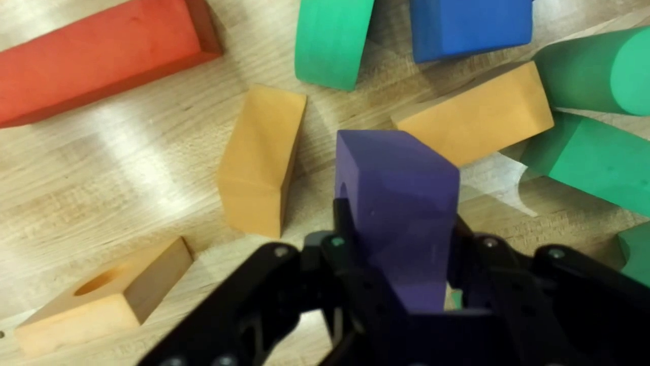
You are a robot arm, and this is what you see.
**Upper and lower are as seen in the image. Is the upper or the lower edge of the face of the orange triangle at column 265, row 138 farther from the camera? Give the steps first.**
Normal (right, down, forward): [0.08, -0.45, -0.89]
Result: upper

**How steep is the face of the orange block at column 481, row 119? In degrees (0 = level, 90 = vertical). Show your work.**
Normal (right, down, forward): [-0.10, 0.24, -0.97]
Up: [-0.07, 0.23, -0.97]
Result: 2 deg

